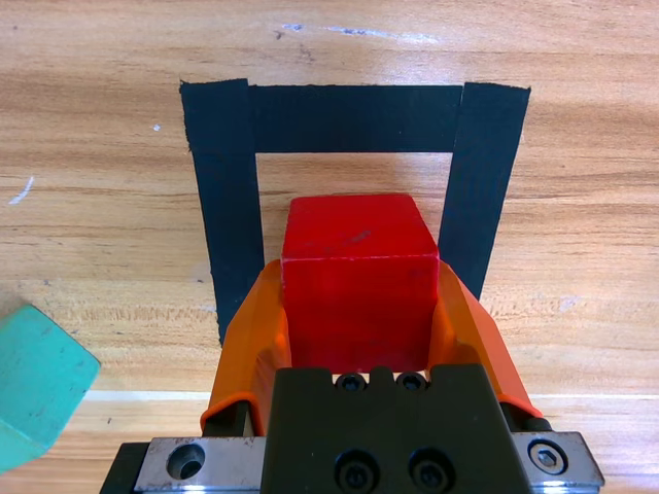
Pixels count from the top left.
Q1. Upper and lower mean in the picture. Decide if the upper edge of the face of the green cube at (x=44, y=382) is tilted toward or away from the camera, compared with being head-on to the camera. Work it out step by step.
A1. Normal (right, down, forward): (0.86, -0.44, -0.24)
Result: away from the camera

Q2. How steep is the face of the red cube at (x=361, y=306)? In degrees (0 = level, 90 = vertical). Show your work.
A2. Normal (right, down, forward): (-0.01, 0.46, -0.89)
Up: (0.00, 0.49, -0.87)
Result: 2°

